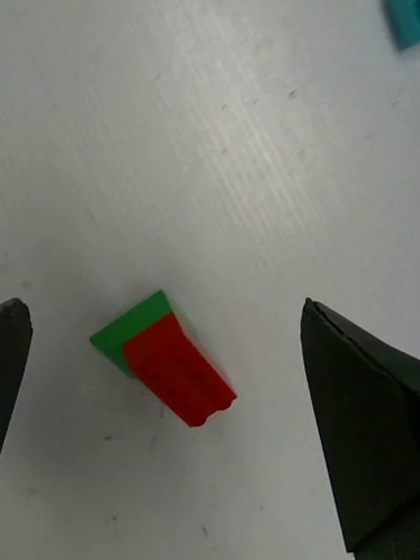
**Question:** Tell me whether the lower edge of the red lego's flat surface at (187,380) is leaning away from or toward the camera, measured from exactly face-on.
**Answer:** away from the camera

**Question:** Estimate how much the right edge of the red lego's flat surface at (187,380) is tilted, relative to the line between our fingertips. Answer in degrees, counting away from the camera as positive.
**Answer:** 17

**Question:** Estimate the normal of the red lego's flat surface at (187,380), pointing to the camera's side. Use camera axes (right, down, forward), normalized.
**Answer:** (0.32, 0.45, -0.83)

